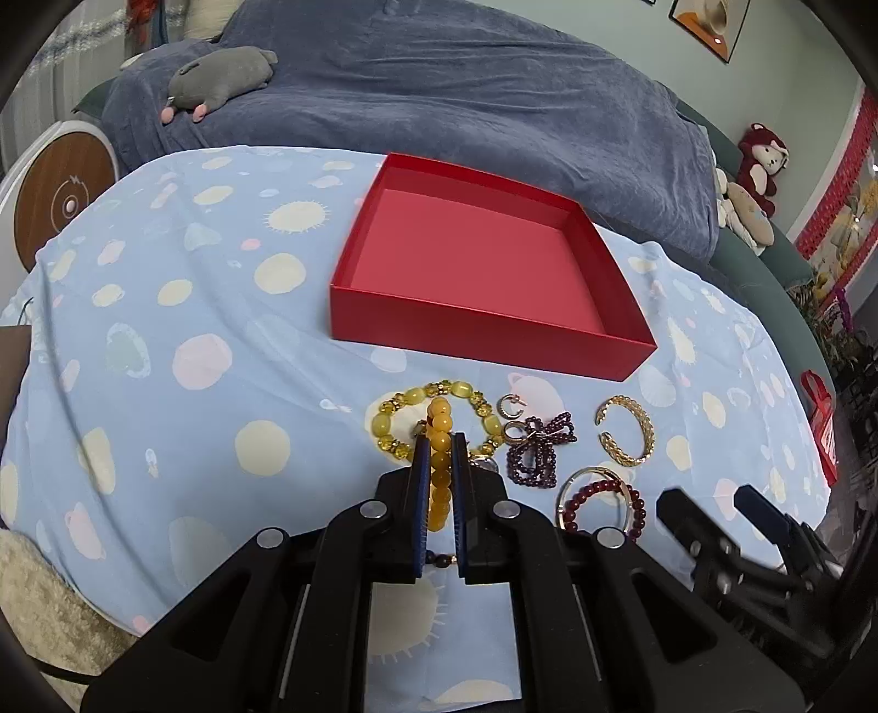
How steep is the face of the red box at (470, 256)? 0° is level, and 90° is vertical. 1°.
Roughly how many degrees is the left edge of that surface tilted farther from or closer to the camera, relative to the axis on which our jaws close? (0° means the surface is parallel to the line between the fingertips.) 12° closer to the camera.
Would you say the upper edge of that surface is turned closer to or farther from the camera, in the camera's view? Farther from the camera.
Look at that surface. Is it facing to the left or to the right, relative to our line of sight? To the right.
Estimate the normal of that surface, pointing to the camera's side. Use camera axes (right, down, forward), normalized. [0.22, -0.57, -0.79]
